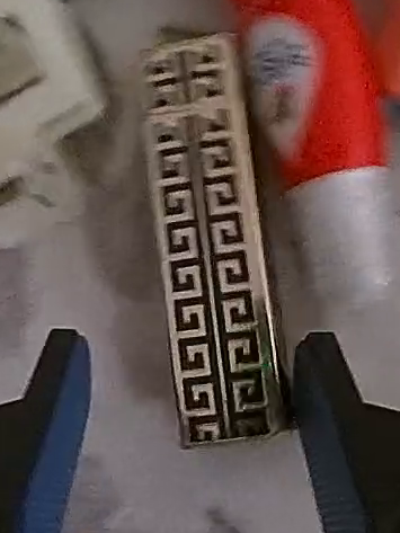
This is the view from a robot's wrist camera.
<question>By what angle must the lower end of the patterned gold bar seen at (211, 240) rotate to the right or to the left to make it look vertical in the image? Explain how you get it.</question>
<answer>Ends: lower (240, 440); upper (182, 39)
Result: Turn it 8° left.</answer>
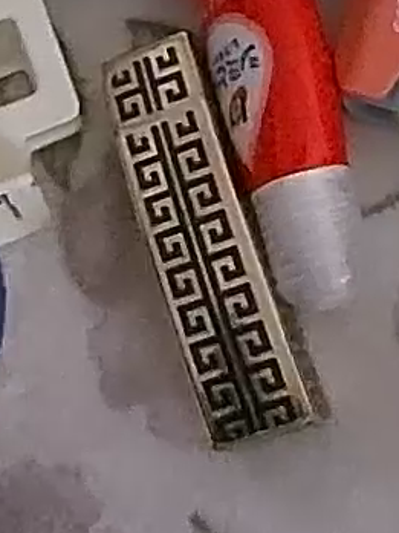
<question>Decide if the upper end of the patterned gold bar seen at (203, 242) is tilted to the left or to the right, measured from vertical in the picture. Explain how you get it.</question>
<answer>Ends: upper (141, 45); lower (271, 436)
Result: Left.</answer>
